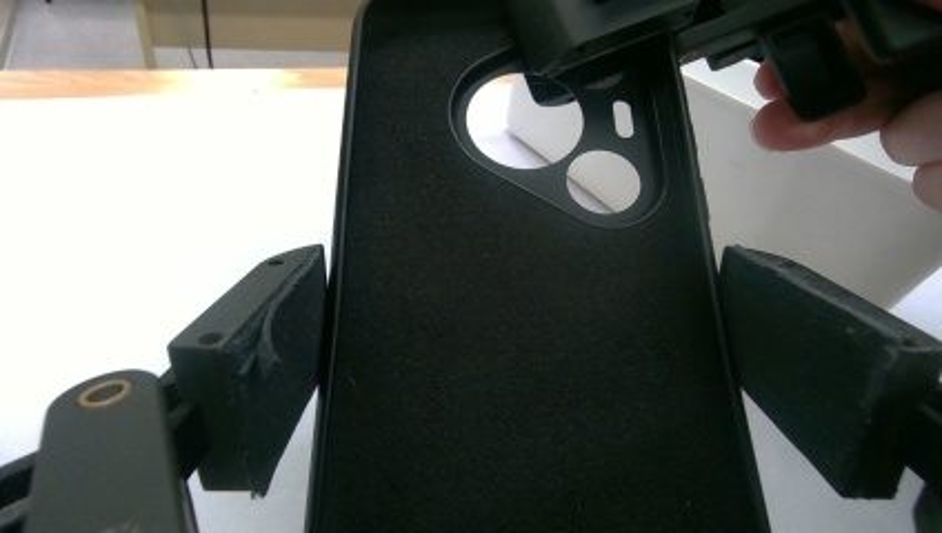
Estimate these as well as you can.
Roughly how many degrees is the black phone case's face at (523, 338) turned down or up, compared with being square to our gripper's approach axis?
30° up
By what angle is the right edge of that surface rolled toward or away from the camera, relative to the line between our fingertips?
0°
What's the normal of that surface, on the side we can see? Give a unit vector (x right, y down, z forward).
[-0.01, -0.22, -0.98]
